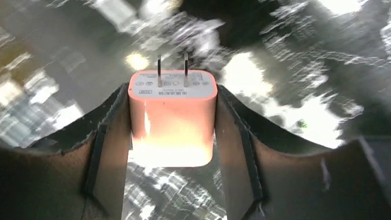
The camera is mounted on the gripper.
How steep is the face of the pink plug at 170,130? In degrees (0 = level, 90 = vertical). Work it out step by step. Normal (right, down, forward): x=0.04, y=0.57, z=-0.82
Up: x=-0.23, y=0.64, z=-0.73
Result: 17 degrees
